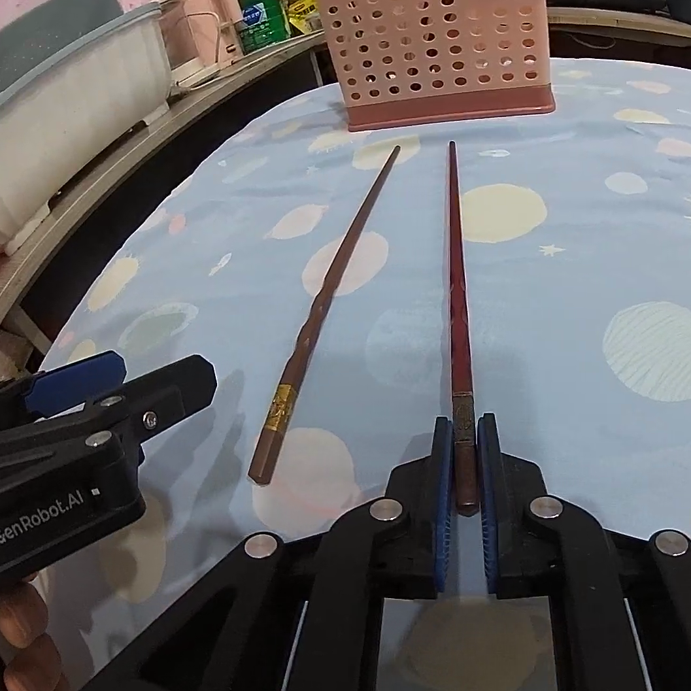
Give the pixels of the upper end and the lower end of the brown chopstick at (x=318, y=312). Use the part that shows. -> (x=398, y=146) and (x=257, y=485)
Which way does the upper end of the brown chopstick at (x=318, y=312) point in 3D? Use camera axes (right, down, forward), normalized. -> x=0.27, y=-0.80, z=0.54
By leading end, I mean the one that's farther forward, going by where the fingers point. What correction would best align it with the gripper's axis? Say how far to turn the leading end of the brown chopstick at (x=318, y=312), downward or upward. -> Turn it down by 36 deg
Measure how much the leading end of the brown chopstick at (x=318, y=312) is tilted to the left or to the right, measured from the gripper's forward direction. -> Right by 7 deg
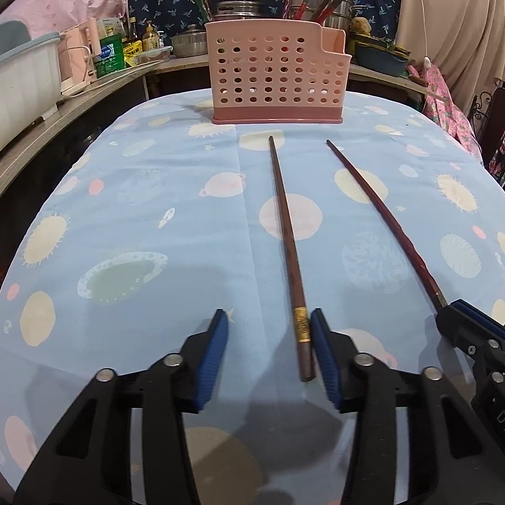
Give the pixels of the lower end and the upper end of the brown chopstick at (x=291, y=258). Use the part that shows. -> (x=308, y=381) and (x=270, y=136)
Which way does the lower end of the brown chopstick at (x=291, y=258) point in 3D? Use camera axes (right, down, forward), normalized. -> x=0.03, y=0.79, z=-0.61
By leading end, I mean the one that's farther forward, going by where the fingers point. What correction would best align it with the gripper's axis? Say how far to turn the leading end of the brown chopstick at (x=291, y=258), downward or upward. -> Turn it down by 37 deg
